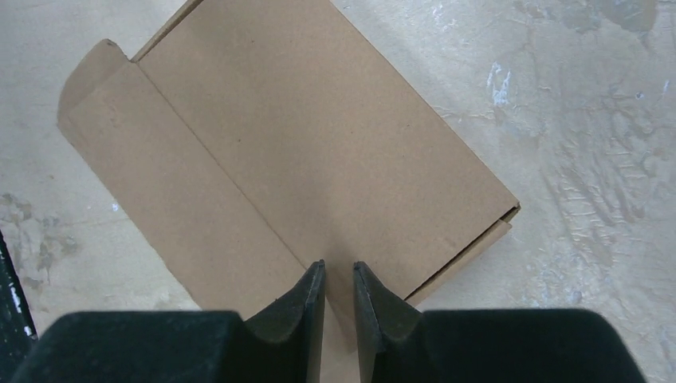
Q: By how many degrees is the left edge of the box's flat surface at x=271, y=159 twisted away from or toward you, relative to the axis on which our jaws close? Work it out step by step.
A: Normal (right, down, forward): [-0.14, -0.02, -0.99]
Line between the fingertips: [1.00, 0.00, -0.01]
Result: 7 degrees away
